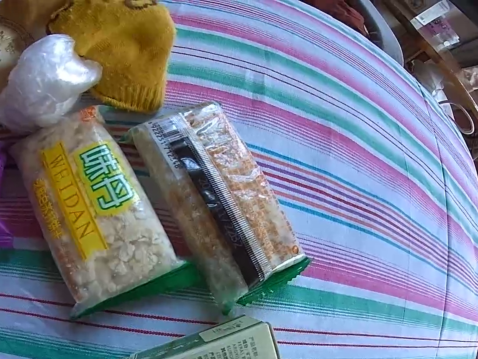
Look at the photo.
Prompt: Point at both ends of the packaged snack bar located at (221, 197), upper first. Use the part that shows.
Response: (164, 107) and (270, 292)

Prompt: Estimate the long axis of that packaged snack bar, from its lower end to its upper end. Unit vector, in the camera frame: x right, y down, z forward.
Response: (-0.48, -0.86, 0.17)

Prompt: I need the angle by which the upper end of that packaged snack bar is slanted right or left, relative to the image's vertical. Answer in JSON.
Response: {"direction": "left", "degrees": 30}

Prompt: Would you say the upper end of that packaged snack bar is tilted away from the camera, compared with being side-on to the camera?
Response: yes

